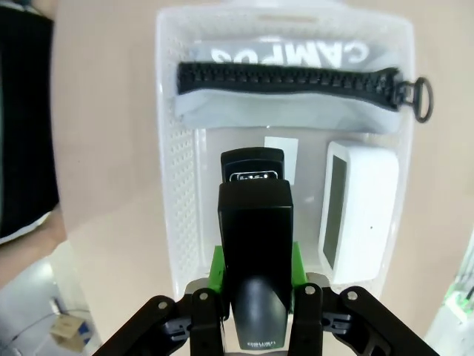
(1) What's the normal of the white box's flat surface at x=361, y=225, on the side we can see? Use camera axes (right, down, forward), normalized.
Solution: x=-0.07, y=0.27, z=-0.96
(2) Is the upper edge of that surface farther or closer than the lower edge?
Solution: closer
